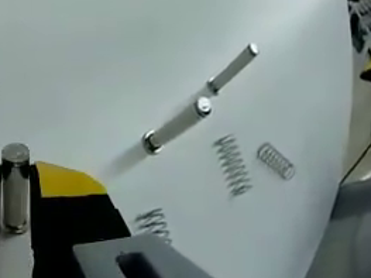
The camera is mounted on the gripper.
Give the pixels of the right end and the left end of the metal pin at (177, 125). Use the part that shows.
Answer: (209, 101) and (144, 148)
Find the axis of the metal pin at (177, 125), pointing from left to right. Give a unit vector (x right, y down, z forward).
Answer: [0.61, -0.35, -0.71]
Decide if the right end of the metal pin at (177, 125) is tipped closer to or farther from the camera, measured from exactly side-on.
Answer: closer to the camera
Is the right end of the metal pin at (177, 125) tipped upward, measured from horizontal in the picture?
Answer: yes
